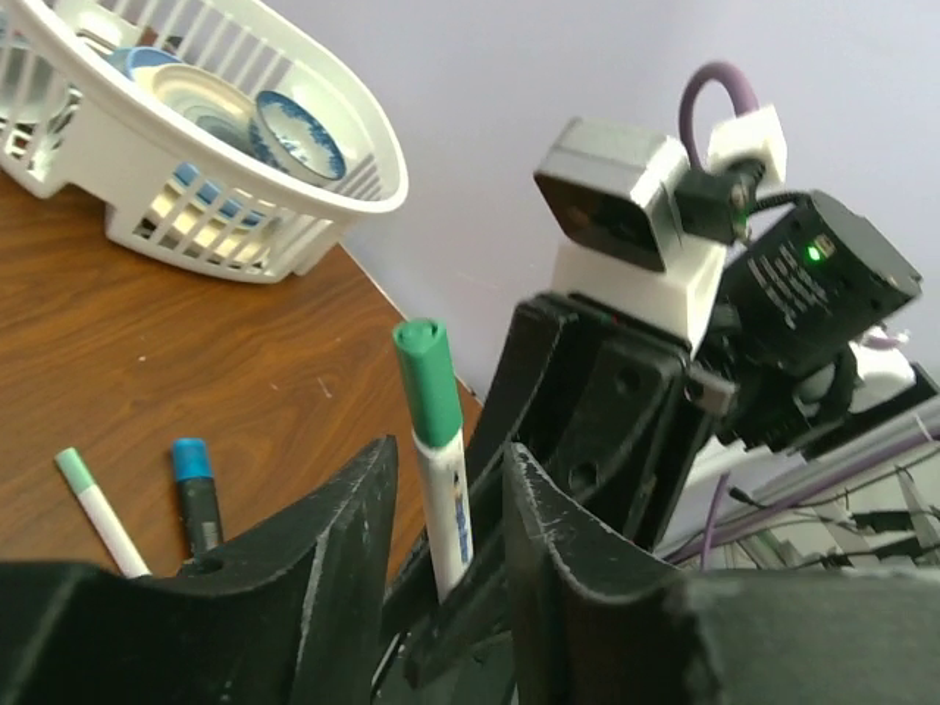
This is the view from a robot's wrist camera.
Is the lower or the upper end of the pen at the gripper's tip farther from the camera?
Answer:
Lower
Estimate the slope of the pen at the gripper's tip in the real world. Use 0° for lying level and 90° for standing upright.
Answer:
43 deg
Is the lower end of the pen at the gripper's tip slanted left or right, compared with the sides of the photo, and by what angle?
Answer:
8 deg right
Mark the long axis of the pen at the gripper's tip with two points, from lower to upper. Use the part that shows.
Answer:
459,597 and 421,319
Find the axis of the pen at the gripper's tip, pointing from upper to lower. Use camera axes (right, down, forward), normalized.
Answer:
x=0.06, y=0.77, z=0.63
